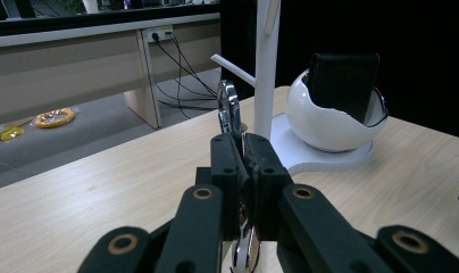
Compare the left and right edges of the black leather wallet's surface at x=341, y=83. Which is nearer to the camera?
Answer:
the left edge
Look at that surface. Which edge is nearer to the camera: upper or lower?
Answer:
the upper edge
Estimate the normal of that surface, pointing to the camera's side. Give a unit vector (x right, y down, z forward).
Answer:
[0.25, 0.38, -0.89]
